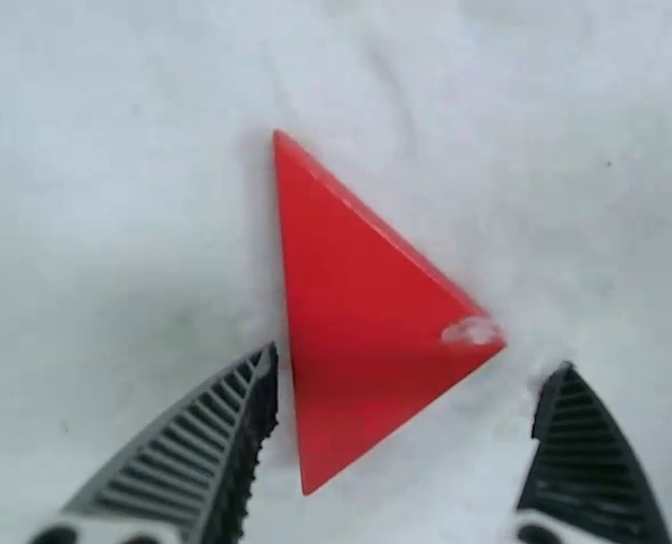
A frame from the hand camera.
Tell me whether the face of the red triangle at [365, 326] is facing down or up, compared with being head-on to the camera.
Down

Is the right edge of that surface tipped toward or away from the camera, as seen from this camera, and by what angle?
7° away from the camera

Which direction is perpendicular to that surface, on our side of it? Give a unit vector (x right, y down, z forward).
[0.05, 0.47, -0.88]

